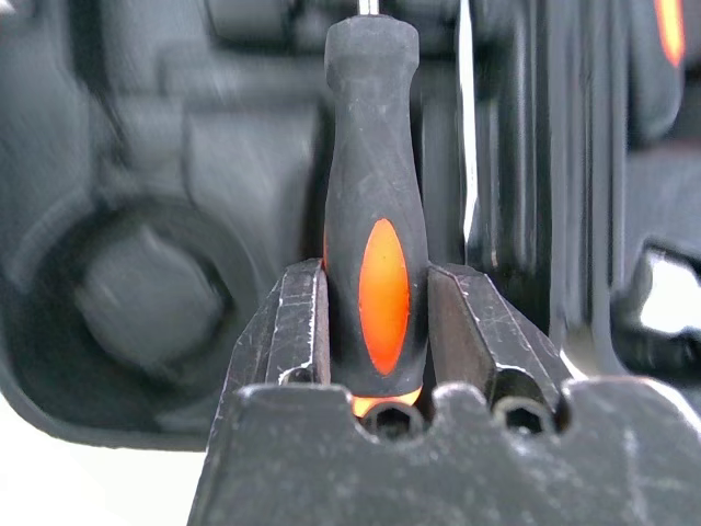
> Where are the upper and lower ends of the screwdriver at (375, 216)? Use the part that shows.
(366, 0) and (383, 415)
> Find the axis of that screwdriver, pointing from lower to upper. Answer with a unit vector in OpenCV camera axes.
[-0.04, -1.00, -0.01]
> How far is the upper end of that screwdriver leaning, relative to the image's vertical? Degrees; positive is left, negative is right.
2
